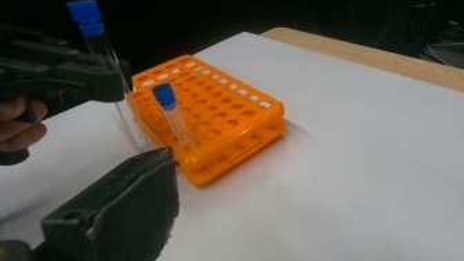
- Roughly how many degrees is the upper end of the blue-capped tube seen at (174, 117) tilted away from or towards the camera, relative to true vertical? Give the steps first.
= Ends: upper (159, 85); lower (190, 148)
Axis, lower to upper (right, down, forward): (-0.21, -0.70, -0.68)
Up: (-0.25, -0.78, -0.57)
Result: 8° towards
